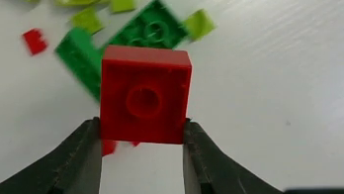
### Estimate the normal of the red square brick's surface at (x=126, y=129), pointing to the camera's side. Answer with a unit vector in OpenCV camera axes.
(0.06, 0.37, -0.93)

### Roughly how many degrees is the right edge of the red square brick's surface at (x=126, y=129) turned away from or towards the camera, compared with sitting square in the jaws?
2° away from the camera

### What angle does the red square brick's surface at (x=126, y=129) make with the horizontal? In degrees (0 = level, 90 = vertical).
13°

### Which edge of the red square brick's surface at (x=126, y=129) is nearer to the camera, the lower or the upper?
The upper edge

